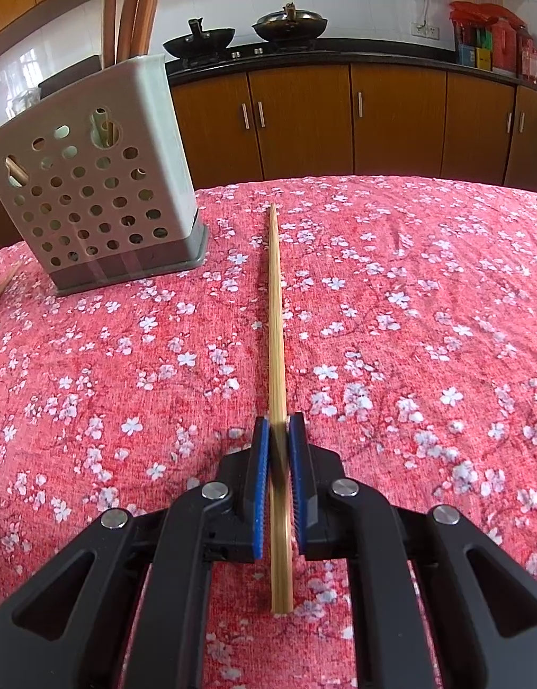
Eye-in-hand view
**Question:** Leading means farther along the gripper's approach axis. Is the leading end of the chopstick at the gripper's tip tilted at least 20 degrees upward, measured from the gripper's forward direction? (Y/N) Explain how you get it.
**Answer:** Ends: upper (273, 203); lower (283, 613)
Axis, lower to upper (right, down, forward): x=0.00, y=-0.76, z=0.64
Fingers: x=0.03, y=-0.26, z=0.97
Result: Y

